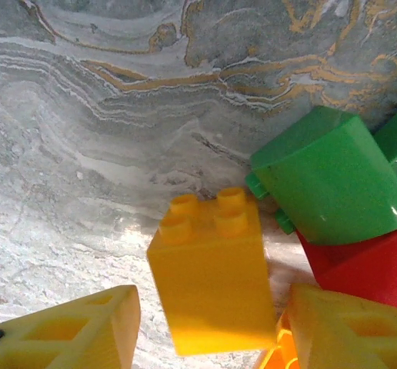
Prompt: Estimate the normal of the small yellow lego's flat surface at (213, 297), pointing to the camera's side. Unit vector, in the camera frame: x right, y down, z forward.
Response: x=-0.14, y=0.29, z=-0.95

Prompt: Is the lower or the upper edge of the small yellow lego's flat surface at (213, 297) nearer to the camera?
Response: upper

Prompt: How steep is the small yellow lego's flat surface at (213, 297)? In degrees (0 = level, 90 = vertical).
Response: 2 degrees

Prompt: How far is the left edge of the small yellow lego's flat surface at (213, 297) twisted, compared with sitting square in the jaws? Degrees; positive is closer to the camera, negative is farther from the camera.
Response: -6

